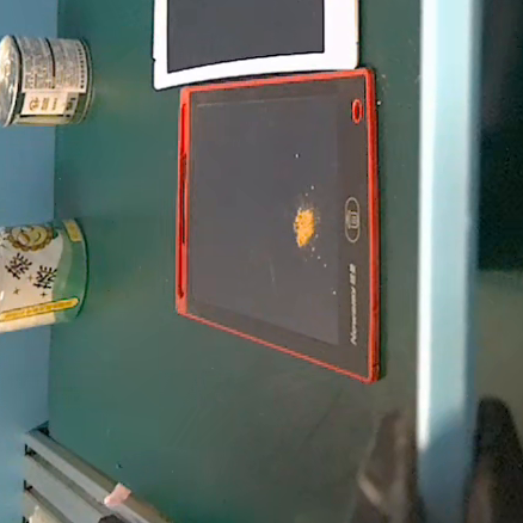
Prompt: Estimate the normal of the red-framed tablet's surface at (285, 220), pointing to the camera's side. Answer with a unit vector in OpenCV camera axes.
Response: x=-0.86, y=0.07, z=-0.50

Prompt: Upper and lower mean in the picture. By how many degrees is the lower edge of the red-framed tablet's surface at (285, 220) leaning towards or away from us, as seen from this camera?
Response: Away from us by 5°

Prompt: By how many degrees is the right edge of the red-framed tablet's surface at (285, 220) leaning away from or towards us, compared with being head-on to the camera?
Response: Towards us by 58°

